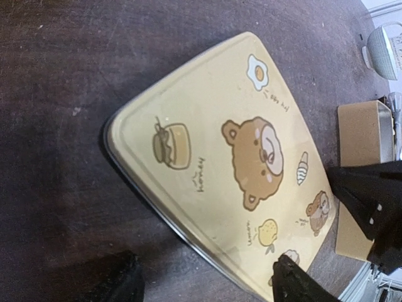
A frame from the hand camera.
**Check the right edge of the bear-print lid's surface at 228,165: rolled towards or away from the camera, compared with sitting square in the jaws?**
Away.

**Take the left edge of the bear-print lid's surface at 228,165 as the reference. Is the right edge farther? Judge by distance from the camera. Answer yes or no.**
Yes.

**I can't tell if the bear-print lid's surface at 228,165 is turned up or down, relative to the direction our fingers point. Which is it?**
Up.

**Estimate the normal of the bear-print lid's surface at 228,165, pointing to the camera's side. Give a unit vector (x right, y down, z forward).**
x=0.53, y=-0.04, z=-0.85

